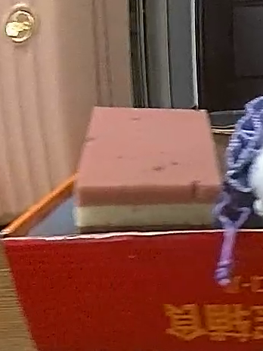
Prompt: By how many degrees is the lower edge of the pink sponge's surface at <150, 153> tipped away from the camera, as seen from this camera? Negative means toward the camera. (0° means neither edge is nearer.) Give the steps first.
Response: Normal (right, down, forward): x=-0.01, y=-0.88, z=-0.47
Result: -64

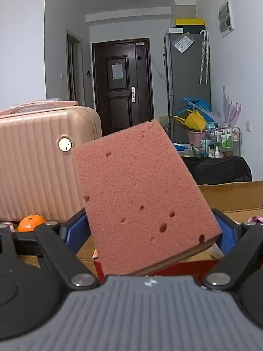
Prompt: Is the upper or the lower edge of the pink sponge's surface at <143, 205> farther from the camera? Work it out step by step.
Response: Normal (right, down, forward): x=-0.16, y=-0.51, z=-0.84
Result: upper

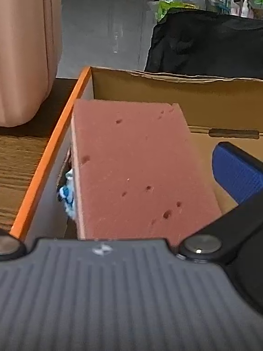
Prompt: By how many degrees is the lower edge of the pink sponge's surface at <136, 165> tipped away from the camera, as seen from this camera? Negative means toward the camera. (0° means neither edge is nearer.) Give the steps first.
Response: Normal (right, down, forward): x=0.23, y=-0.56, z=-0.80
Result: -37

